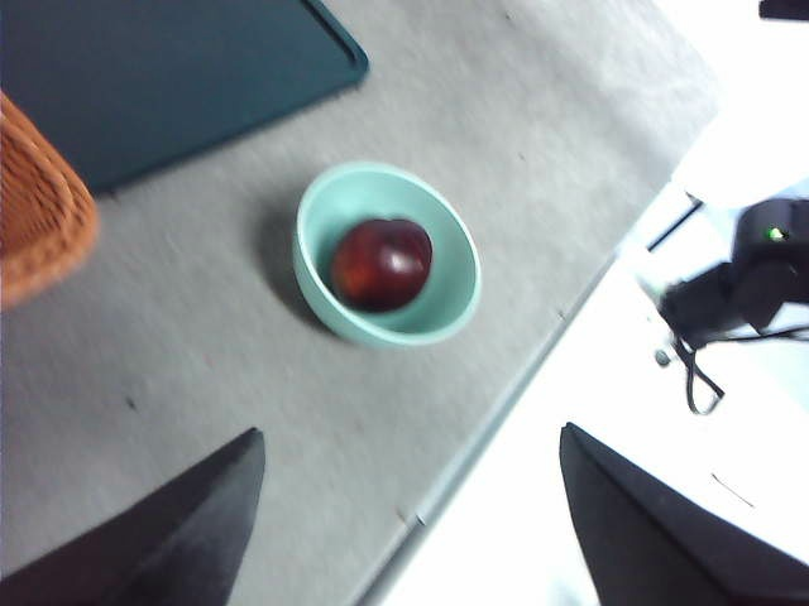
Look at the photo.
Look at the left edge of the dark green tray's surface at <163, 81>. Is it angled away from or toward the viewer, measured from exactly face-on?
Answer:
Toward.
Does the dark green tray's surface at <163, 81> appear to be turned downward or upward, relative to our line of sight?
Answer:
Up.
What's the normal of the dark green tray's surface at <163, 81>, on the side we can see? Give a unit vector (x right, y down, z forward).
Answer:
[0.47, -0.41, -0.78]
